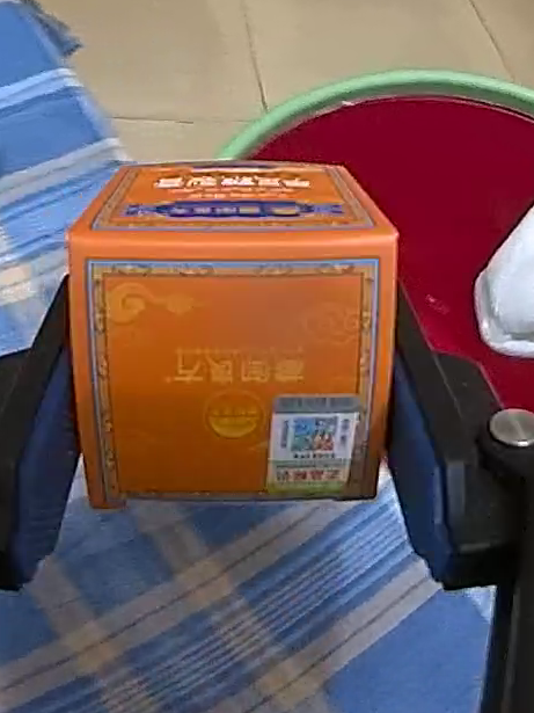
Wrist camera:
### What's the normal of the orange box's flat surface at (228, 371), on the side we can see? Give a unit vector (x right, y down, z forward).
[0.08, 0.40, -0.91]

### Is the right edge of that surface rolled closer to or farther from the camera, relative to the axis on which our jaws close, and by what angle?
2 deg farther

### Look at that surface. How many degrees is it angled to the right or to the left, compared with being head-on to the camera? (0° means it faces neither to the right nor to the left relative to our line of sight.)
2 deg right

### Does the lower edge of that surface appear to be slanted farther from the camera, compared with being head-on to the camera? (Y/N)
Y

